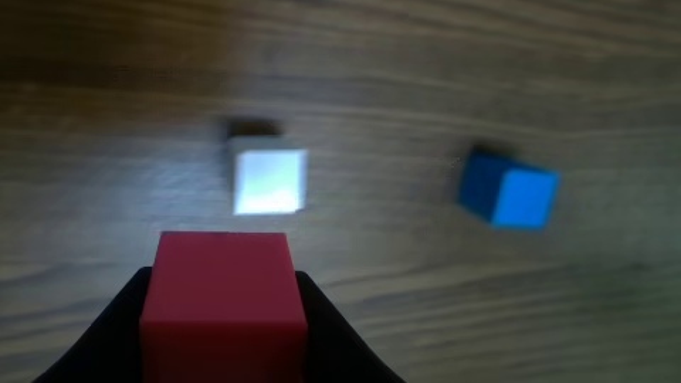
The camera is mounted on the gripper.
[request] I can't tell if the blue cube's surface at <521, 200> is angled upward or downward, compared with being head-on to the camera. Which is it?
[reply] Down
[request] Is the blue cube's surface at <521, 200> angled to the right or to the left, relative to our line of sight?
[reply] Right
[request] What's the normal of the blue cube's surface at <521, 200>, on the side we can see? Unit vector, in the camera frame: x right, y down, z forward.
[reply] [0.34, 0.32, -0.88]
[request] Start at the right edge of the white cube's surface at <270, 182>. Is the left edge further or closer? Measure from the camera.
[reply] Closer
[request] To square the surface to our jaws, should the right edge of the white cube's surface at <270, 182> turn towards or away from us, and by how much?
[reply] Turn it towards us by 8 degrees
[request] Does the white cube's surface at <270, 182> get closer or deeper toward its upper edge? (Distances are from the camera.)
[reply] Closer
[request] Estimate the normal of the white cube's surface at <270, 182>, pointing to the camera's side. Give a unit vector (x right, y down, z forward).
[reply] [0.37, 0.31, -0.88]
